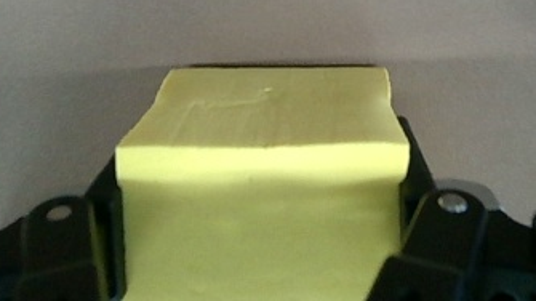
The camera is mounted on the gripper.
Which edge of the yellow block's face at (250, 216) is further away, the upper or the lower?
lower

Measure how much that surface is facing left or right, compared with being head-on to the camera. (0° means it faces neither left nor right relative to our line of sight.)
5° left

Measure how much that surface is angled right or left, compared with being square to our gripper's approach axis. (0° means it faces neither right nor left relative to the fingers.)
0°

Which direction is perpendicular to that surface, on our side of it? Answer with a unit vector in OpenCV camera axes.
x=-0.05, y=0.34, z=-0.94

